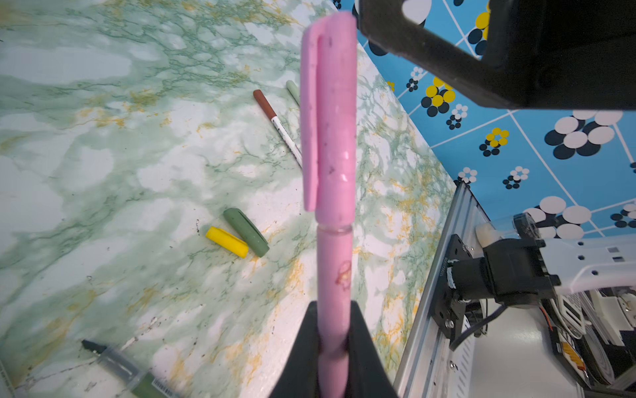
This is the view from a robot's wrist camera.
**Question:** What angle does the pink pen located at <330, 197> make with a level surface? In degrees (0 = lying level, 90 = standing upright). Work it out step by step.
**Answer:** Ends: upper <326, 12>; lower <336, 397>
Axis, lower to upper (right, down, forward): x=-0.04, y=-0.97, z=-0.23
Up: x=0.53, y=-0.35, z=-0.77
Result: 30°.

